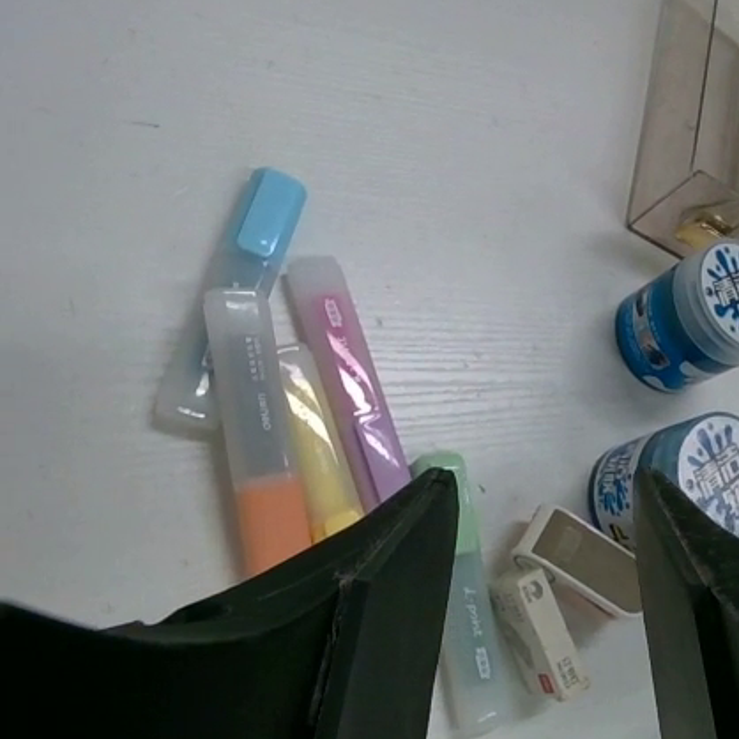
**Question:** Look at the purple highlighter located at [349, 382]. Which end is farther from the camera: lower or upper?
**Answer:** Upper

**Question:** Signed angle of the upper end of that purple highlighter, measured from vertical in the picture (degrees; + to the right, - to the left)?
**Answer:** -19

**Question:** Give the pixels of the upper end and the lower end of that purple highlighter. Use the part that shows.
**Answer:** [306, 256] and [390, 503]

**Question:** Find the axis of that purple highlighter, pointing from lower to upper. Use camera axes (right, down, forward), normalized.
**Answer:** (-0.30, -0.92, 0.25)

